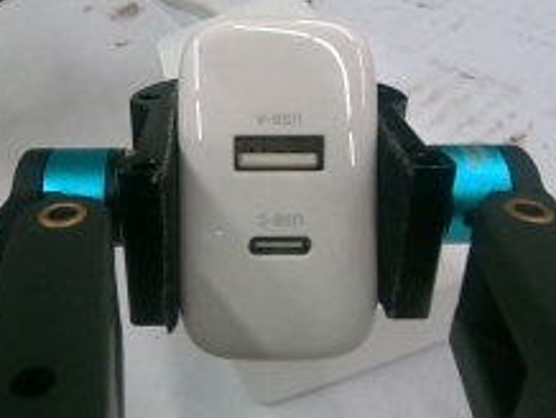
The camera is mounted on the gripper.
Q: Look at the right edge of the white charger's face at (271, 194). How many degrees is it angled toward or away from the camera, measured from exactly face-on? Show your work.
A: Normal (right, down, forward): [-0.01, 0.16, -0.99]
Result: Toward by 1 deg.
